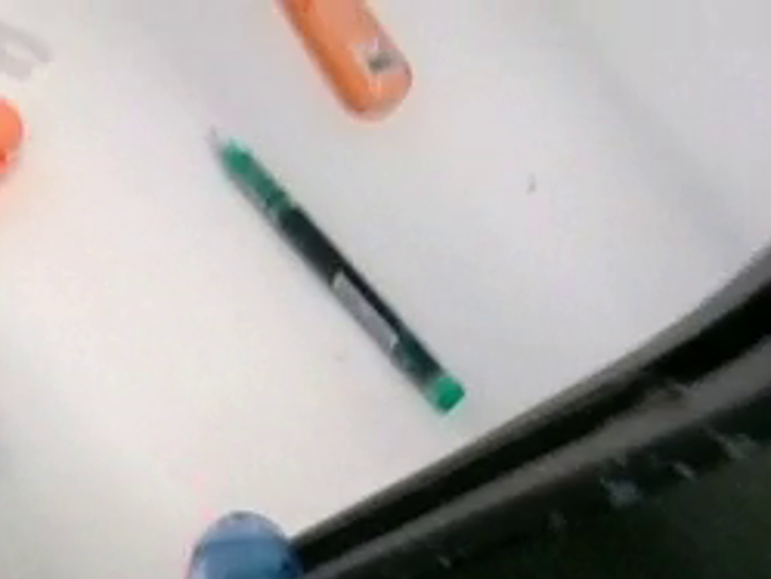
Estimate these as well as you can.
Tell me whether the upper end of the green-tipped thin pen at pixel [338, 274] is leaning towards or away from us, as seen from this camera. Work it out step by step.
Ends: upper [214, 135]; lower [454, 406]
Axis, lower to upper (right, down, forward): [-0.68, -0.72, 0.16]
Result: away

